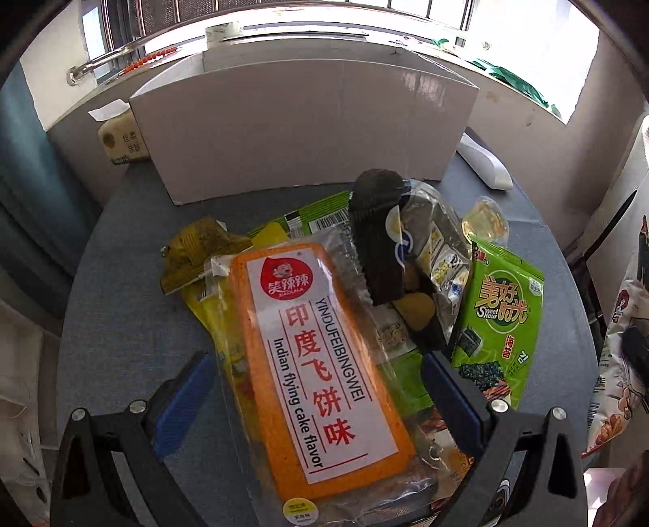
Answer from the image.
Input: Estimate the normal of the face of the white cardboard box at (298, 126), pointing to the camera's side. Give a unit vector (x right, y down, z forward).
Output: (0.19, 0.84, -0.50)
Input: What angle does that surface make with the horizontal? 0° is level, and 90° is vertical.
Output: 89 deg.
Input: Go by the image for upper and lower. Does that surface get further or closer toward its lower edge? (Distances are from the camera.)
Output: Further.
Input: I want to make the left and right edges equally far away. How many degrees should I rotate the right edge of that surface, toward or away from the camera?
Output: Turn it 8 deg toward the camera.
